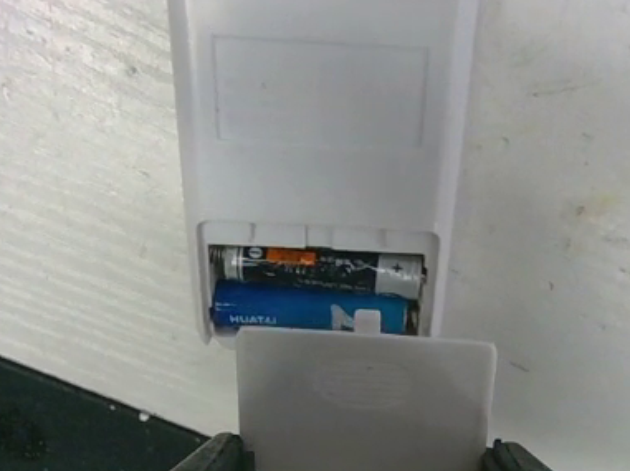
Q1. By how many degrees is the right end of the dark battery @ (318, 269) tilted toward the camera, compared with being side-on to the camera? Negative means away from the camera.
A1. 6

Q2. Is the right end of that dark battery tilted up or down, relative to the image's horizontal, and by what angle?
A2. Down by 5 deg

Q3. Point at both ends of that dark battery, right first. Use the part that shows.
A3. (424, 278) and (210, 260)

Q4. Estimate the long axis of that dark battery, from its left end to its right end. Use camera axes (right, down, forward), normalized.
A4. x=0.99, y=0.07, z=-0.10

